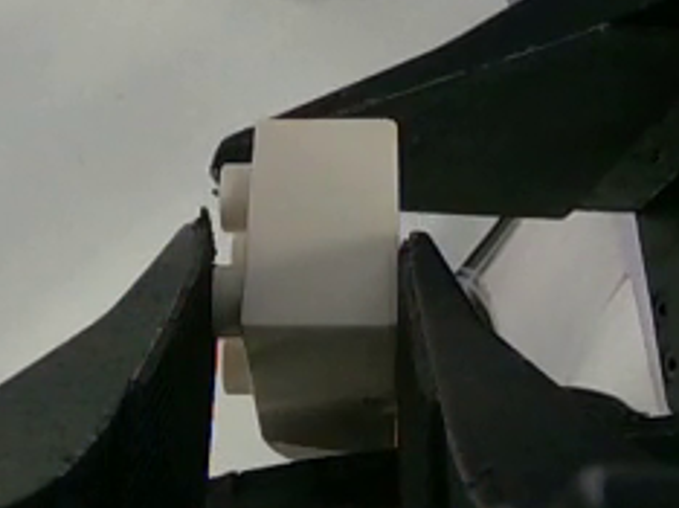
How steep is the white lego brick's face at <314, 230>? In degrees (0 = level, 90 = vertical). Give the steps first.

Normal (right, down, forward): x=0.04, y=-0.47, z=-0.88
Up: x=0.80, y=0.06, z=-0.60
Result: 58°

